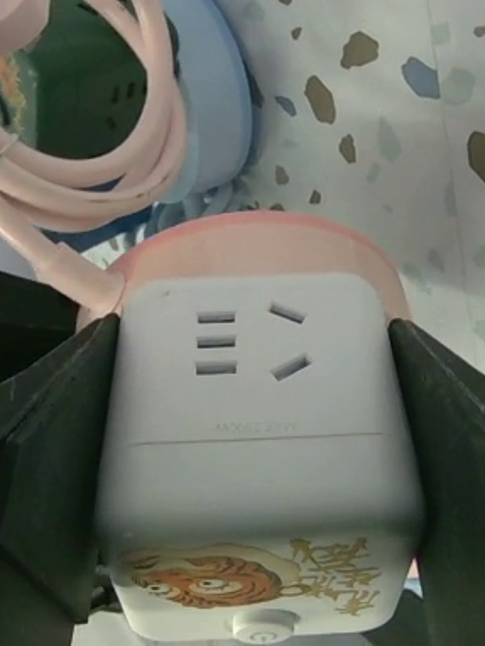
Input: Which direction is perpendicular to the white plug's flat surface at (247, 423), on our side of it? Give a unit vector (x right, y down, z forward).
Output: [-0.07, -0.58, -0.81]
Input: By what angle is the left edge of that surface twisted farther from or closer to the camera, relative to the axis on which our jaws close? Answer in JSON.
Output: {"direction": "farther", "degrees": 2}
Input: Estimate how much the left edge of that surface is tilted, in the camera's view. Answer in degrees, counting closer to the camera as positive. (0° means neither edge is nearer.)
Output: -4
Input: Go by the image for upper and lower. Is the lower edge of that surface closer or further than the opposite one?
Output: Closer.
